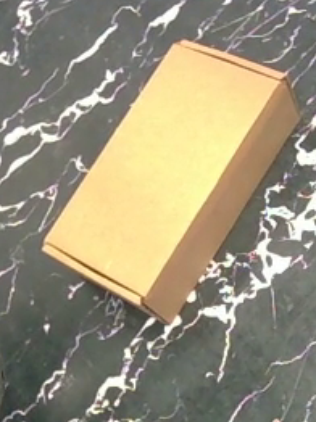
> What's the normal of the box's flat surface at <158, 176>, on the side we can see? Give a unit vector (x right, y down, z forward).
x=-0.36, y=-0.42, z=-0.83
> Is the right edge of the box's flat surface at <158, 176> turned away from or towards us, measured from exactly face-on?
towards
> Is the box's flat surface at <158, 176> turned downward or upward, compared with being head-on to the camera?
up
